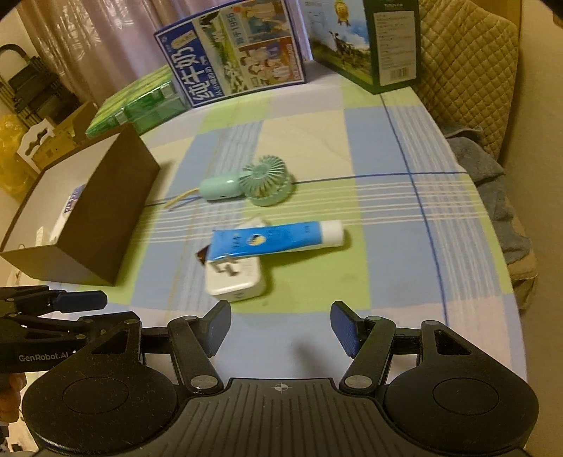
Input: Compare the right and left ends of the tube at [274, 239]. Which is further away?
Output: left
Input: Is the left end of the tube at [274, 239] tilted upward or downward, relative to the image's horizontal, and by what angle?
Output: 6 deg down
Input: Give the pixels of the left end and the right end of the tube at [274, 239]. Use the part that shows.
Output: [205, 247] and [343, 232]
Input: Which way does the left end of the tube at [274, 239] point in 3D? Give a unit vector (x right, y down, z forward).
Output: [-0.98, 0.11, 0.17]
